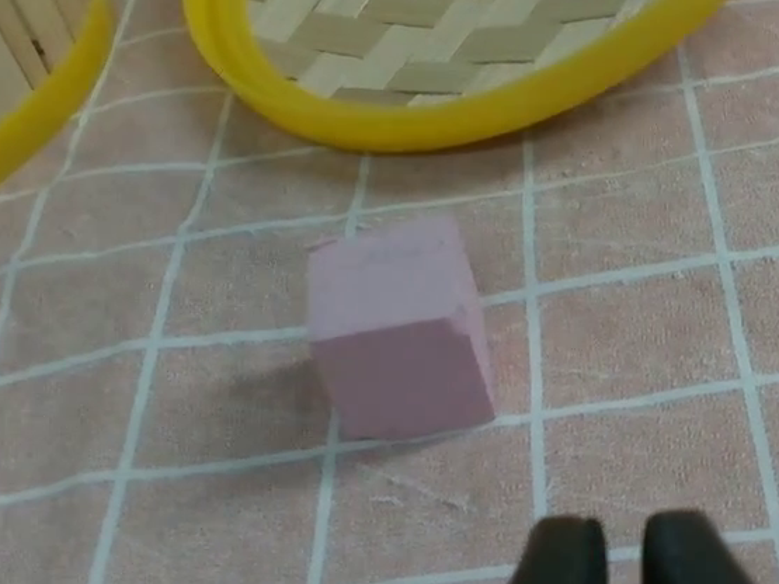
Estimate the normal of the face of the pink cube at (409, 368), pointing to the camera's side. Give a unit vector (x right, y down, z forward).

[-0.02, 0.66, -0.75]

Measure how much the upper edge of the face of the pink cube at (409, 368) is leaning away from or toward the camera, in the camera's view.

Toward the camera by 45°.

